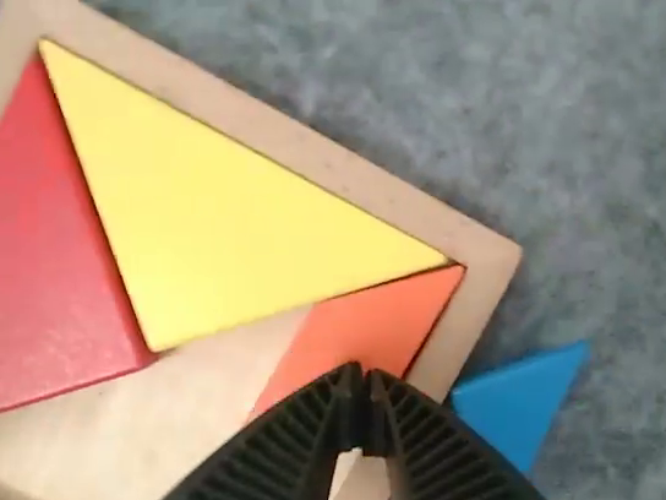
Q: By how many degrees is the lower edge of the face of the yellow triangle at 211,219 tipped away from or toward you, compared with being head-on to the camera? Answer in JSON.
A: {"direction": "away", "degrees": 1}
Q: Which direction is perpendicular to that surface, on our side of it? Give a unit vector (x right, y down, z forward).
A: [-0.06, 0.06, -1.00]
